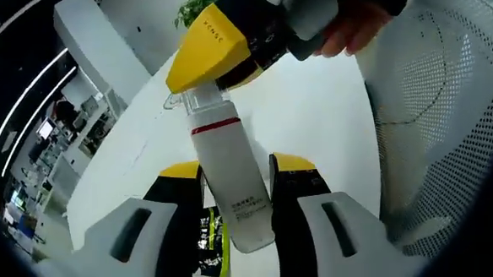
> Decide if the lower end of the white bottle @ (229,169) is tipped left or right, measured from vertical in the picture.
right
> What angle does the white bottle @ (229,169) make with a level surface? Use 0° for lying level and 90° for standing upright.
39°
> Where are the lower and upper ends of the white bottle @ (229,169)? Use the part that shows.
(262,247) and (200,85)
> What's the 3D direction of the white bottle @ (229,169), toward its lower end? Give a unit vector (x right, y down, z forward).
[0.36, 0.93, -0.06]
